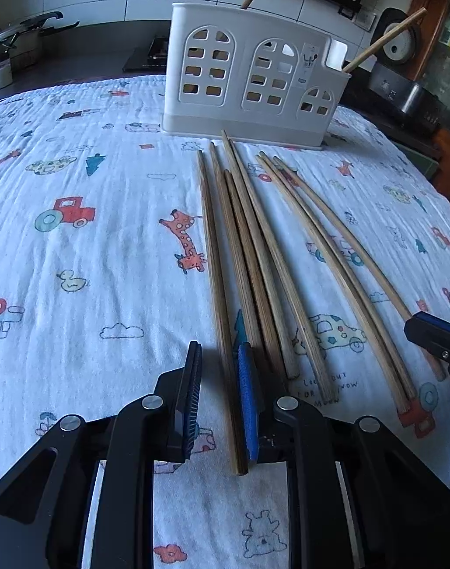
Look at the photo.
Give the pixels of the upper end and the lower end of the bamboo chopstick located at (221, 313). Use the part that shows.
(200, 150) and (242, 475)
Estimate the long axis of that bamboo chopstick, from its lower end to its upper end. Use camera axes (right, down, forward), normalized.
[-0.12, -0.86, 0.50]
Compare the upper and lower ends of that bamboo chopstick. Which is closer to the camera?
Lower
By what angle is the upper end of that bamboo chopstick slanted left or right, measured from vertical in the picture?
7° left
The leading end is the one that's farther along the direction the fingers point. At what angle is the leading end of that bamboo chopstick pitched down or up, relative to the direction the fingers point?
44° up
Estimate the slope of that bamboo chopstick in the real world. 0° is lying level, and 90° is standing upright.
2°
